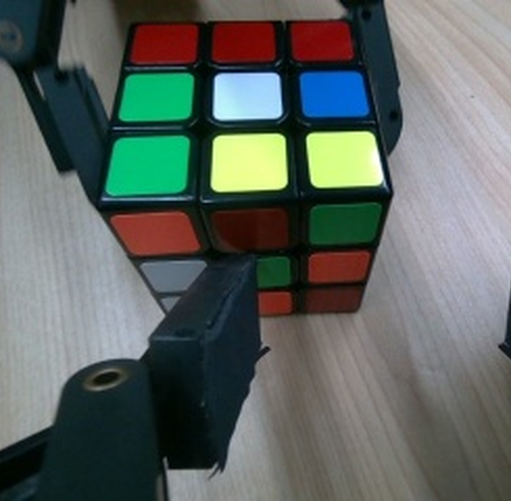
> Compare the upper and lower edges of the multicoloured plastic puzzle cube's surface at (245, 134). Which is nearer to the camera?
lower
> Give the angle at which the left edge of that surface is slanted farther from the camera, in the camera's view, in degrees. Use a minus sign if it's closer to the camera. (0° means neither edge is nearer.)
10
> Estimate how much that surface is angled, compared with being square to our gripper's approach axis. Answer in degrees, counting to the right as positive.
3
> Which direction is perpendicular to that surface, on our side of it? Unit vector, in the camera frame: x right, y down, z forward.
x=-0.13, y=-0.41, z=-0.90
